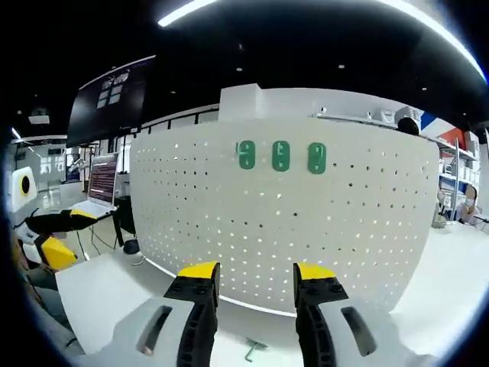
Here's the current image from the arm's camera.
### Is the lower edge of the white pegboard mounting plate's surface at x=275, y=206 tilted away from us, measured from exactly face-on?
yes

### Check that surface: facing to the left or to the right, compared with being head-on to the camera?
left

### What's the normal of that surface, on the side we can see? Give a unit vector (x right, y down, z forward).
x=-0.38, y=0.10, z=-0.92

